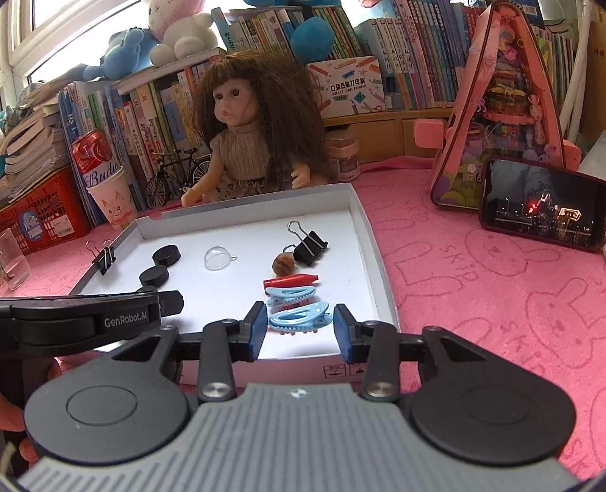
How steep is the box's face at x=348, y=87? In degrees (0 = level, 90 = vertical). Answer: 87°
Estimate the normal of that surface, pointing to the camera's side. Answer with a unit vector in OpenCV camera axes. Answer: x=0.06, y=0.50, z=-0.86
